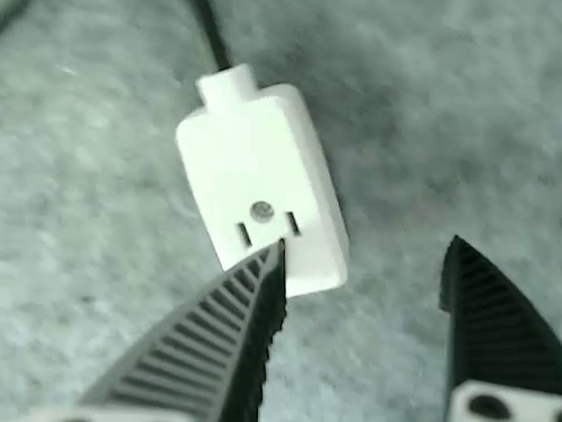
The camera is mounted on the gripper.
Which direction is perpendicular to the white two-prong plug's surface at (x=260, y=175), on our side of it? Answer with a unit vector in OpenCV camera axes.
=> x=-0.17, y=0.39, z=-0.91
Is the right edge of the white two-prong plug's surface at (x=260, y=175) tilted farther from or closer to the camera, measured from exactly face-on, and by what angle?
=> closer by 13°
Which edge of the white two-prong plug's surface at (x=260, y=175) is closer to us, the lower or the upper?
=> upper
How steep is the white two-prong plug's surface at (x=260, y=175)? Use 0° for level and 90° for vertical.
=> 3°
